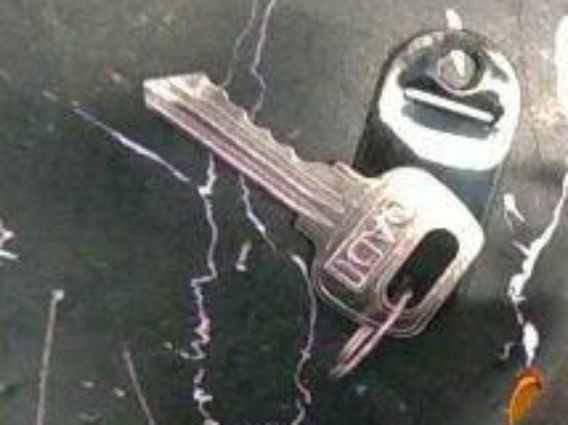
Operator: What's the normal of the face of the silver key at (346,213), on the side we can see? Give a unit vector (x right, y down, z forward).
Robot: x=-0.08, y=0.05, z=-1.00
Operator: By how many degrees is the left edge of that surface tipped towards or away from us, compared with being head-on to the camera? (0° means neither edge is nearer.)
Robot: 2° away from us
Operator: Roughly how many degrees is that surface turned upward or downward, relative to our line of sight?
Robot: 3° downward
